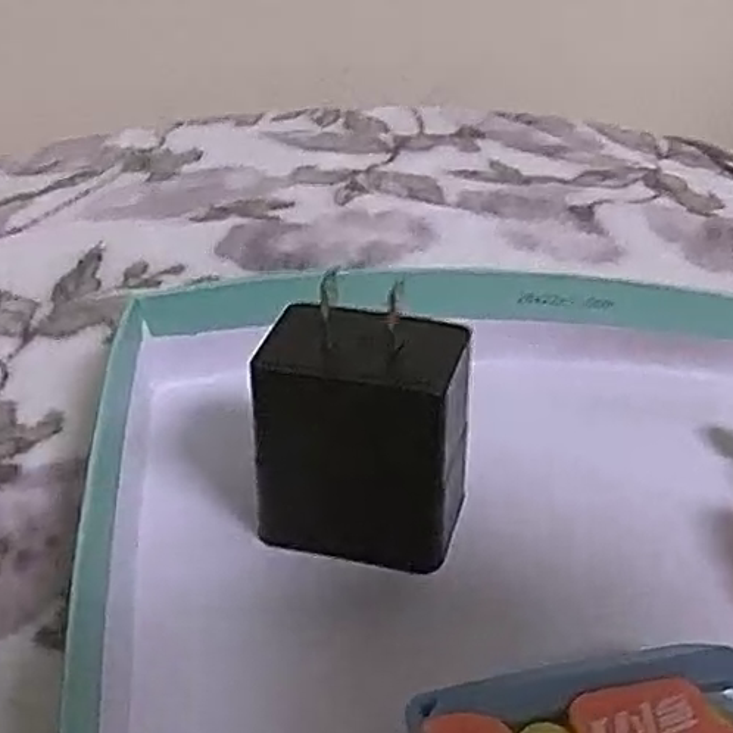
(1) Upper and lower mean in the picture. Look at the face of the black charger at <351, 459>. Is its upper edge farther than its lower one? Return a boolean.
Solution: False
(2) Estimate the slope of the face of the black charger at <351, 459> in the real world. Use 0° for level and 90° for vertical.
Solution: 86 deg
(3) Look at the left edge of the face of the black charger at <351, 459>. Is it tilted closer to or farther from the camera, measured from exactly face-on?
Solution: Farther
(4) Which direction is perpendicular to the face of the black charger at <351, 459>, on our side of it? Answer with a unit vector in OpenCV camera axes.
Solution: [-0.26, 0.50, -0.82]
